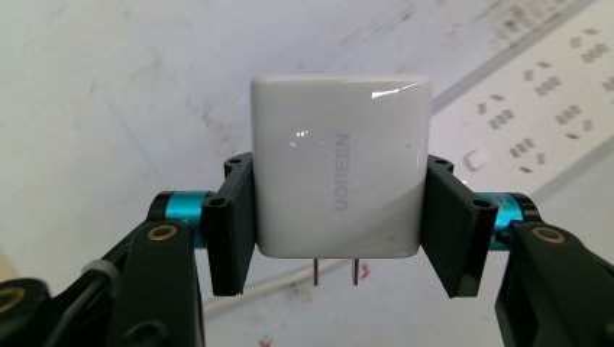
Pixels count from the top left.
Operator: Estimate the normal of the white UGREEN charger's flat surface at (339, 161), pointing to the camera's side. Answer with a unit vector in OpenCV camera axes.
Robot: [-0.01, 0.22, -0.97]
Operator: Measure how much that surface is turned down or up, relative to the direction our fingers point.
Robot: 6° up
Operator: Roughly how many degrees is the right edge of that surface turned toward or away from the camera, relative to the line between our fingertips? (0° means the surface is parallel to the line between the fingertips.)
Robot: 1° toward
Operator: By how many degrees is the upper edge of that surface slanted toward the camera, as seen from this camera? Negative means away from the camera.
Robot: 11
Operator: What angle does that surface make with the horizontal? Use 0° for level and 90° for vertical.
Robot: 18°
